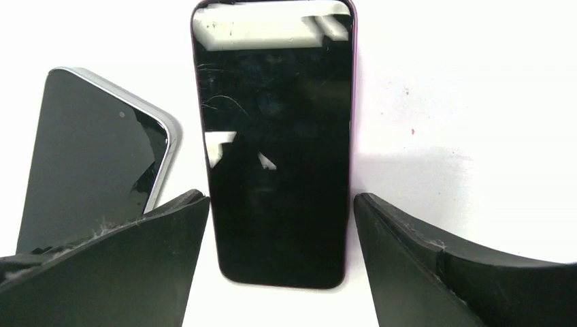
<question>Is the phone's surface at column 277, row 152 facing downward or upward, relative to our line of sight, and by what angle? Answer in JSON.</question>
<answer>{"direction": "down", "degrees": 14}</answer>
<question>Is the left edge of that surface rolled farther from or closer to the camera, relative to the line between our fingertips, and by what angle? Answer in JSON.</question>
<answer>{"direction": "farther", "degrees": 7}</answer>
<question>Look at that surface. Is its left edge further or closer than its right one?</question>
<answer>Further</answer>
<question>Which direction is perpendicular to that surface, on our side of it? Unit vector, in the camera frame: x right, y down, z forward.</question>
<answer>x=-0.12, y=0.28, z=-0.95</answer>
